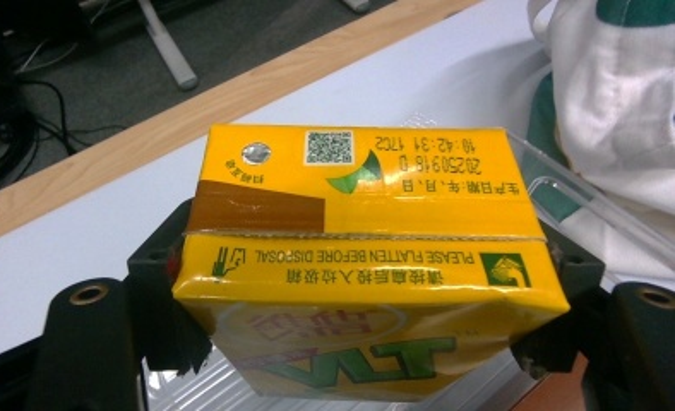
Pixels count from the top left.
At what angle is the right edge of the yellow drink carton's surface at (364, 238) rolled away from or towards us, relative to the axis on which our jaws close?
towards by 1°
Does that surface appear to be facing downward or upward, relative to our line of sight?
up
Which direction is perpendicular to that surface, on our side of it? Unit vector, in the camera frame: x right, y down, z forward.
(0.05, -0.50, -0.86)
